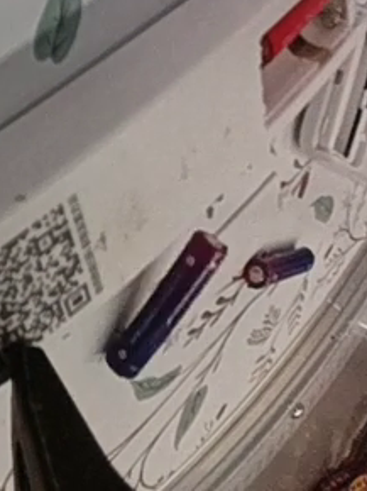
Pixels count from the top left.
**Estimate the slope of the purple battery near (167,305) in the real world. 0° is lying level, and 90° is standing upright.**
11°

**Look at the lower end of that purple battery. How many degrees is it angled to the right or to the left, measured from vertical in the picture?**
left by 36°

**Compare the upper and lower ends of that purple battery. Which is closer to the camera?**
upper

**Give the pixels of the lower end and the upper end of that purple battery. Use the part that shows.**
(115,372) and (215,236)

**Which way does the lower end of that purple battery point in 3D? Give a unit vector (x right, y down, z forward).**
[-0.54, 0.82, 0.19]

